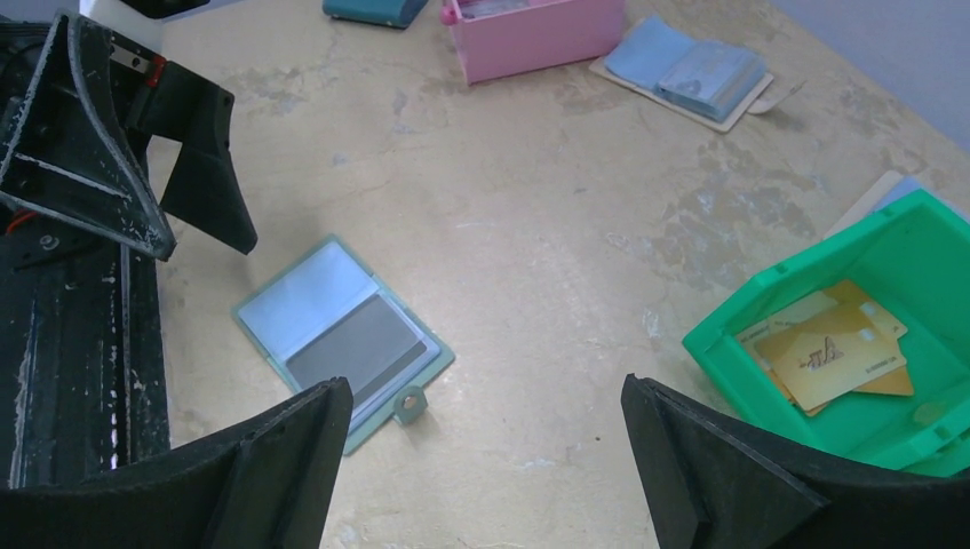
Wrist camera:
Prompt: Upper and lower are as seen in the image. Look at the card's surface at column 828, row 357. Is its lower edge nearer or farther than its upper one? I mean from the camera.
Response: Nearer.

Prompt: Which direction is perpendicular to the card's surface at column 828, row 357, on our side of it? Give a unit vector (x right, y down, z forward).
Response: [-0.10, -0.56, -0.82]

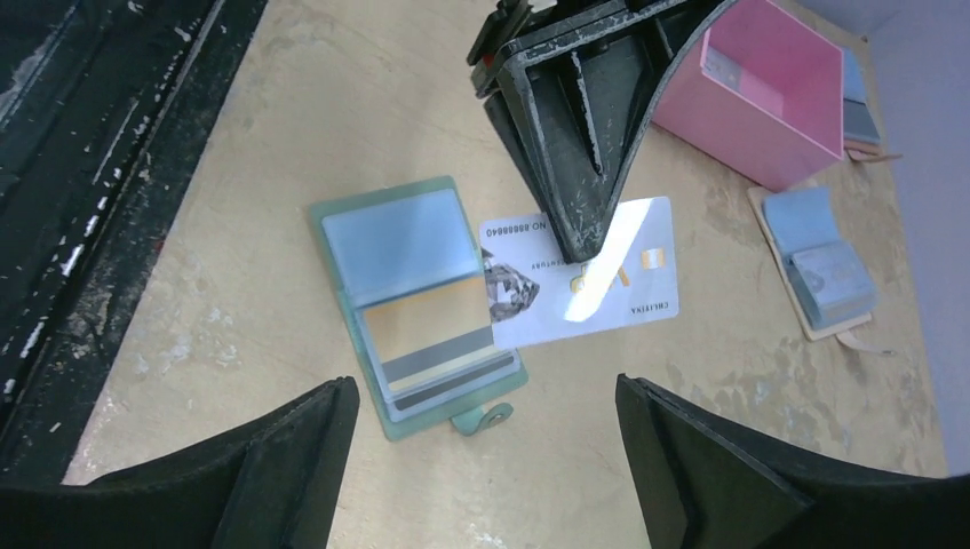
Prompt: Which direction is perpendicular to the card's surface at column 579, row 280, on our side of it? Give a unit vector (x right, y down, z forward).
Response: [0.18, 0.06, -0.98]

